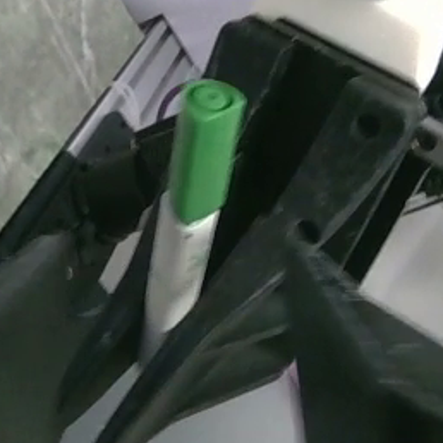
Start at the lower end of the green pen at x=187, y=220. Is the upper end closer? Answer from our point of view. yes
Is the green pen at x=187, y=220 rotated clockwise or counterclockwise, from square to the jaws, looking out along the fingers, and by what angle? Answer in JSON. {"direction": "clockwise", "degrees": 10}
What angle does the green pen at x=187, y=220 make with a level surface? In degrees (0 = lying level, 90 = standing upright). 42°
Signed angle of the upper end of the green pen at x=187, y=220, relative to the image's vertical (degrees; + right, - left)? 14
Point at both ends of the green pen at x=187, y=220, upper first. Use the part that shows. x=221, y=82 and x=153, y=361
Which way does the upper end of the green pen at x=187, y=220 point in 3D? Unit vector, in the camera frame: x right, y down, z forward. (0.19, -0.63, -0.76)
